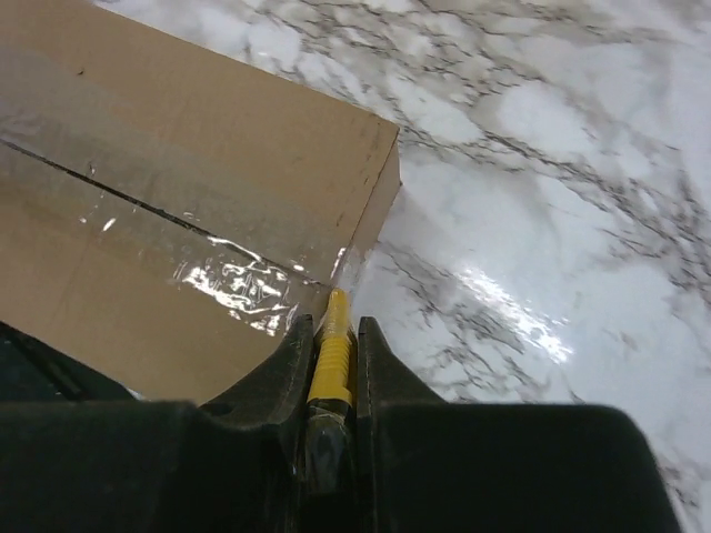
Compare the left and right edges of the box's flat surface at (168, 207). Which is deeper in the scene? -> left
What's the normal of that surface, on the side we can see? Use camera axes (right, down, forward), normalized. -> (-0.11, -0.04, -0.99)
